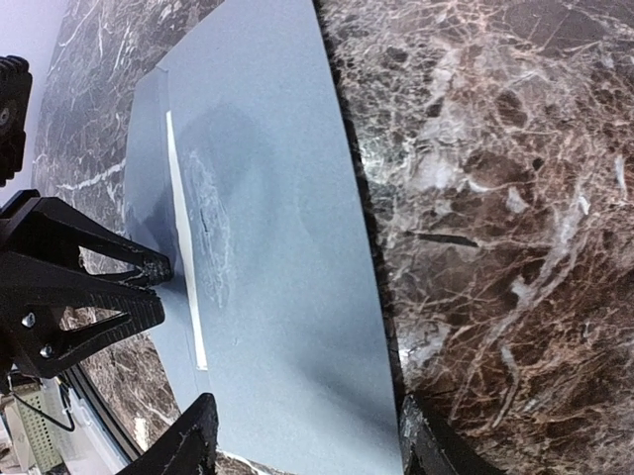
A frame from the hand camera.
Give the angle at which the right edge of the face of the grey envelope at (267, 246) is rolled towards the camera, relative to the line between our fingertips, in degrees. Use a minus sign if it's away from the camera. 35
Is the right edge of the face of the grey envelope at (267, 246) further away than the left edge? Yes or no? No.
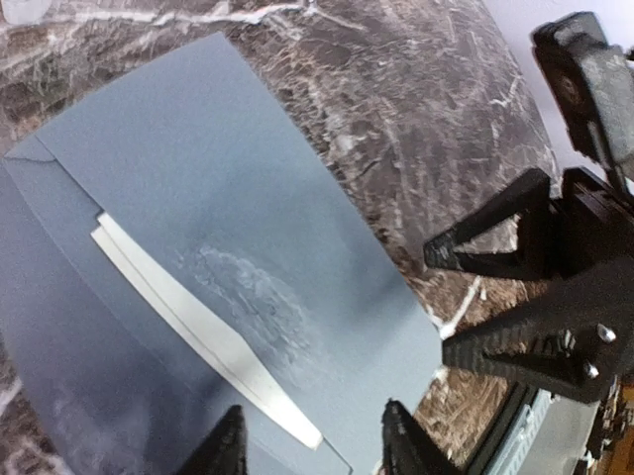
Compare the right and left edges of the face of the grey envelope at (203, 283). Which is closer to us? Left.
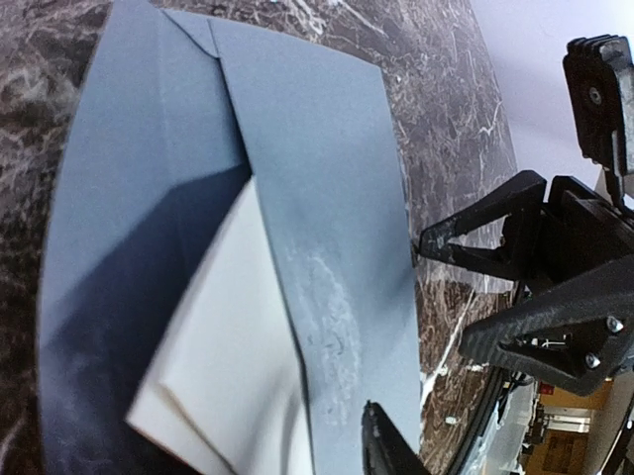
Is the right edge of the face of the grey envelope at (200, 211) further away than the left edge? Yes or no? Yes.
